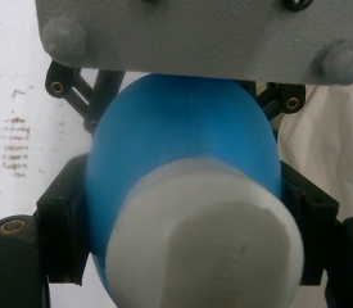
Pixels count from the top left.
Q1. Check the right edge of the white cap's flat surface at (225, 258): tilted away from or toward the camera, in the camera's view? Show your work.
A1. Normal (right, down, forward): (0.16, 0.17, -0.97)
Result: Away

